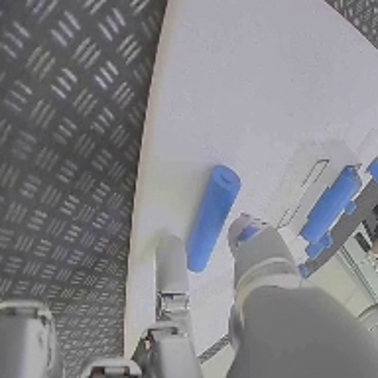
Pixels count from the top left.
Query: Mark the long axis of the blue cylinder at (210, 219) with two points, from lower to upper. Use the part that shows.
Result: (191, 270) and (229, 168)
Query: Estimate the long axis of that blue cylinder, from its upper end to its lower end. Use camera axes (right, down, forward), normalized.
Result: (-0.28, 0.77, 0.58)
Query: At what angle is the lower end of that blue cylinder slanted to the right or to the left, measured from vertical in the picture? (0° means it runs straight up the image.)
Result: 21° left
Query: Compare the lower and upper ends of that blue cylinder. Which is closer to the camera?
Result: Upper
